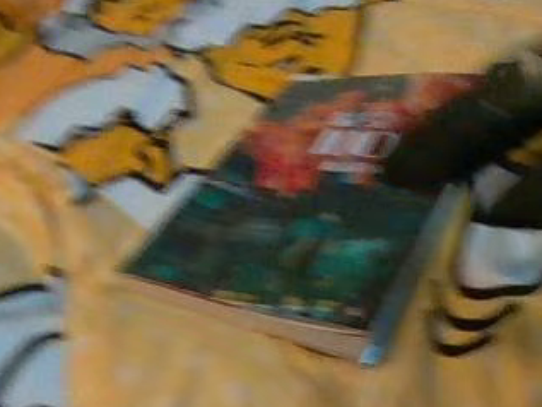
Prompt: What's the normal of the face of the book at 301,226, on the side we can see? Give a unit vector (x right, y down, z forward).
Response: x=-0.21, y=-0.80, z=-0.57

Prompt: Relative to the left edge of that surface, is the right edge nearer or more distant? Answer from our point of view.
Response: Nearer

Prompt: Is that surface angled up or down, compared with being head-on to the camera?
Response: Up

